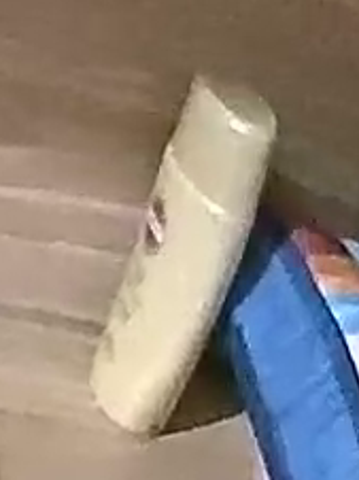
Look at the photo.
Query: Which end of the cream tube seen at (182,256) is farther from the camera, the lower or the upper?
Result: Lower.
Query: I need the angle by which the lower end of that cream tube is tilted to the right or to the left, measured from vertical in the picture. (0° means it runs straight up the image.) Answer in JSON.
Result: {"direction": "left", "degrees": 19}
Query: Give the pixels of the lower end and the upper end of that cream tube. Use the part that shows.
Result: (117,424) and (236,84)
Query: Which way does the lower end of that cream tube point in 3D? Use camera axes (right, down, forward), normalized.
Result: (-0.33, 0.85, 0.41)
